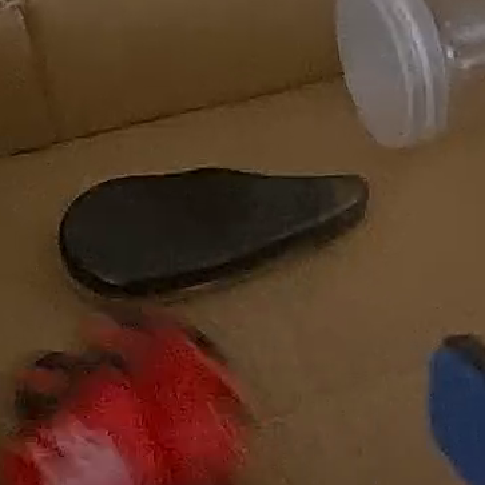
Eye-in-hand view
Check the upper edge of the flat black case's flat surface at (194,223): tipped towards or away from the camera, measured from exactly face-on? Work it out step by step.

Normal (right, down, forward): x=0.04, y=-0.57, z=-0.82
Result: away from the camera

